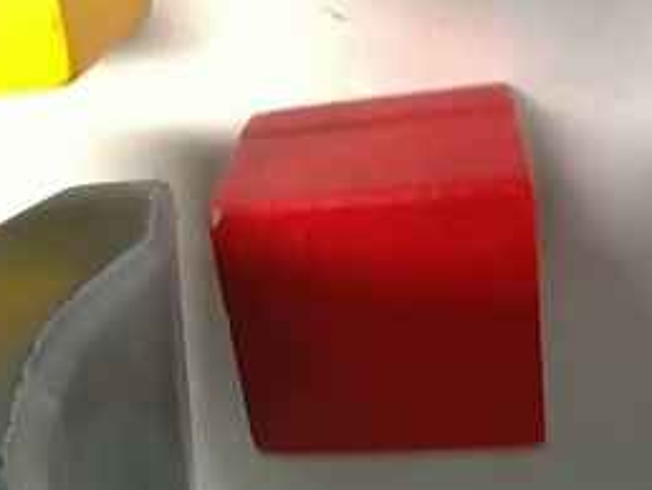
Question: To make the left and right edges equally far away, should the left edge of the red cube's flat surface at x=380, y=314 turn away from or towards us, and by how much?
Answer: turn it towards us by 1 deg

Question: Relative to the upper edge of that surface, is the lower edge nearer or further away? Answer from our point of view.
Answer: further away

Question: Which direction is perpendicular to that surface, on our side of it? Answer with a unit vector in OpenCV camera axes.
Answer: [-0.06, 0.36, -0.93]

